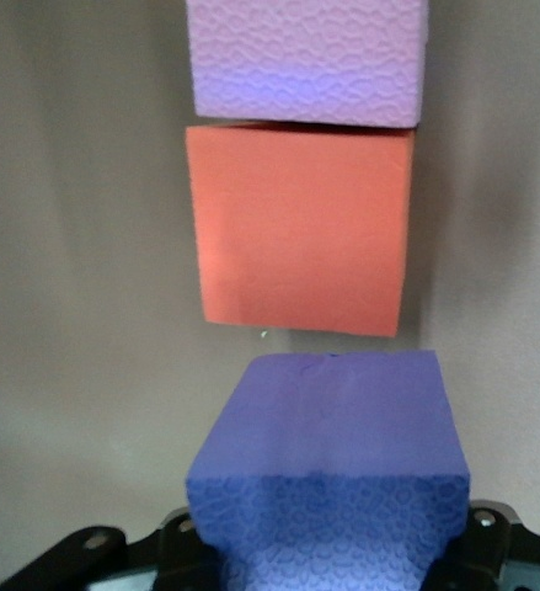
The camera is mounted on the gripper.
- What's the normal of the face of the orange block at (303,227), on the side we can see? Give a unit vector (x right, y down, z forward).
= (-0.29, 0.39, -0.87)
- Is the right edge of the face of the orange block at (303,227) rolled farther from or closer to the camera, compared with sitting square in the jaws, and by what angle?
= Closer by 6 degrees
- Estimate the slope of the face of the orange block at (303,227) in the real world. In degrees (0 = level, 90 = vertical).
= 10 degrees
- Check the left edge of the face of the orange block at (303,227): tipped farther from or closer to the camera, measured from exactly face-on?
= Farther
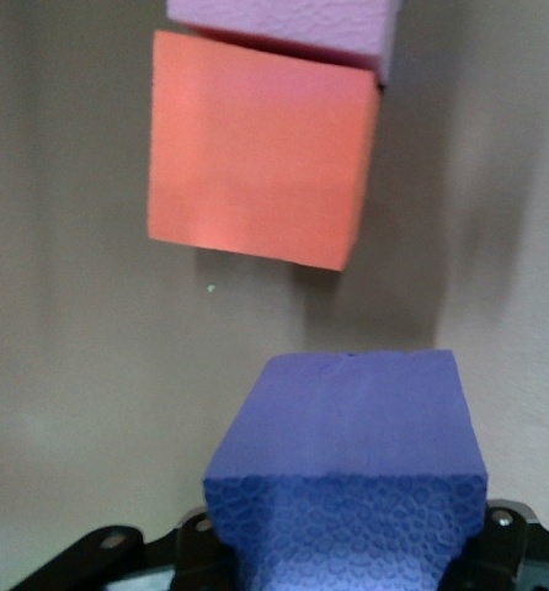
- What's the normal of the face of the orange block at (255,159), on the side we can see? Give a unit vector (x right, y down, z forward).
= (-0.23, 0.32, -0.92)
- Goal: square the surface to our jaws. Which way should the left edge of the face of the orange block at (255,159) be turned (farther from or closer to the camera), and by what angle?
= 0 degrees
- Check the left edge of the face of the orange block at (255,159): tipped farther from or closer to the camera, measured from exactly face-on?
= Farther
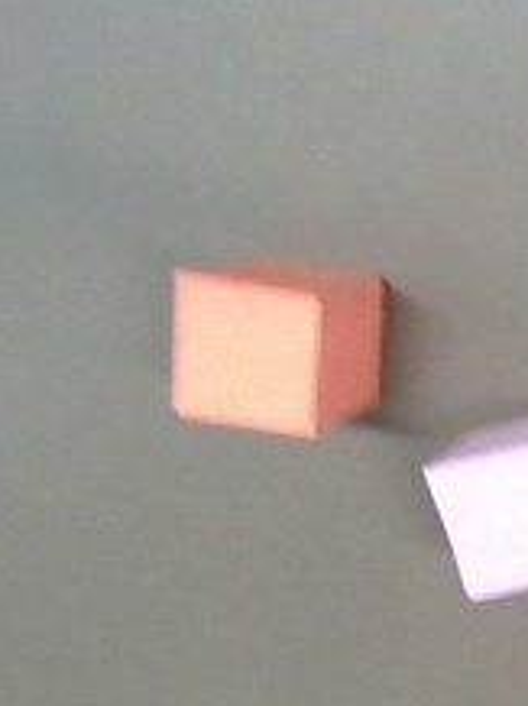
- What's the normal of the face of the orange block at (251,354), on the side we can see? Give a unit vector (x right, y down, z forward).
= (-0.45, 0.21, -0.87)
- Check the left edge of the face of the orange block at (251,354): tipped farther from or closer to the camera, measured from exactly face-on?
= Farther
